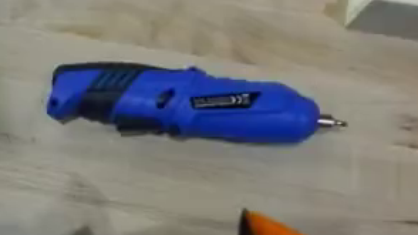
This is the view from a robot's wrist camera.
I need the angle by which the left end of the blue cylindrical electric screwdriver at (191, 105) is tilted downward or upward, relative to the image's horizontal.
9 degrees up
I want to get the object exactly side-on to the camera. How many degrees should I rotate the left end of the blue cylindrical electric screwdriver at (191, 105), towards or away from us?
turn it 3 degrees away from us
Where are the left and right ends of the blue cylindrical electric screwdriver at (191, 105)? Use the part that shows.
(49, 84) and (345, 129)
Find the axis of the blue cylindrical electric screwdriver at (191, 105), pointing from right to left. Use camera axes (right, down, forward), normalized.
(-0.98, -0.17, -0.08)
